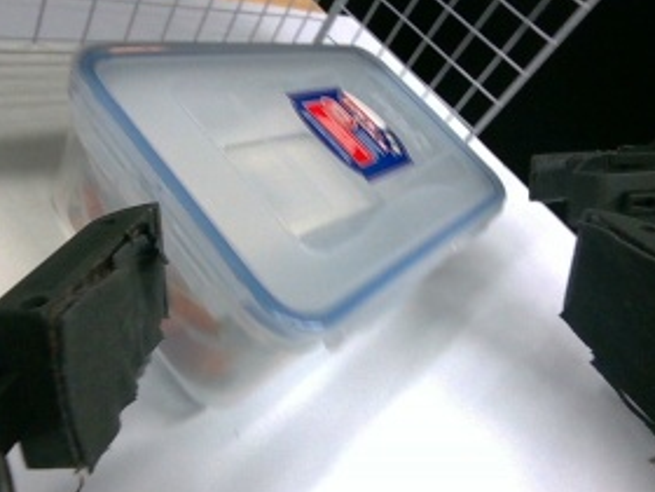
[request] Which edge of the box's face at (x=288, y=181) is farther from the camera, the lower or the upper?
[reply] upper
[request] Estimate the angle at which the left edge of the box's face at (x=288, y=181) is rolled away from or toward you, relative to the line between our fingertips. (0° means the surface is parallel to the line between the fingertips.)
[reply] toward by 29 degrees
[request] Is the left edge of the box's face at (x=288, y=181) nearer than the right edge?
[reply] yes
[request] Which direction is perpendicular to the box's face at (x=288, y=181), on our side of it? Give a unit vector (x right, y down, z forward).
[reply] (0.50, -0.58, -0.65)
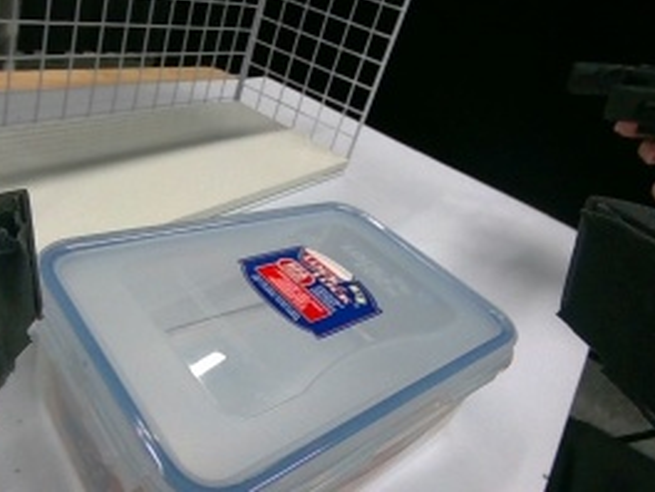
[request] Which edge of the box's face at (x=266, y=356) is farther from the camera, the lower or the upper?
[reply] upper
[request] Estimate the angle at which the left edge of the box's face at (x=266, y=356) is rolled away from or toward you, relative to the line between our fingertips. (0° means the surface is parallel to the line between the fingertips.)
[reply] toward by 16 degrees
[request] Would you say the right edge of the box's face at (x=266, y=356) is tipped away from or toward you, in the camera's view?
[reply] away
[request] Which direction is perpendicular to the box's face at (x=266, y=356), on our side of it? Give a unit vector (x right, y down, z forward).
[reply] (0.34, -0.81, -0.48)
